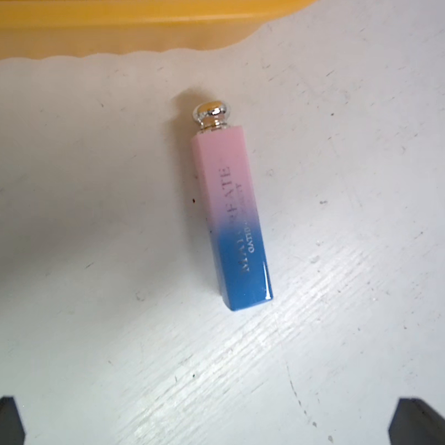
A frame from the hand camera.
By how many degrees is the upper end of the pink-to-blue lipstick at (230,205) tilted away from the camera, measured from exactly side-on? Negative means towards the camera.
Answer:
-6
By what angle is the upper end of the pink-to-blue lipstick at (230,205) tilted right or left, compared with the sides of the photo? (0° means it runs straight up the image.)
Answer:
12 degrees left.
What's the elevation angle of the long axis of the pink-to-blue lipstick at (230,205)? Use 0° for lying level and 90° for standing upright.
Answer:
1 degree.
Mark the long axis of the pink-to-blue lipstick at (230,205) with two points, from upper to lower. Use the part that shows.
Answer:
(209,102) and (251,307)
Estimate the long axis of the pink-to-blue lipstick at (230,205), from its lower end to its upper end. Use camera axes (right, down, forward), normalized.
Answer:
[-0.21, -0.97, -0.13]
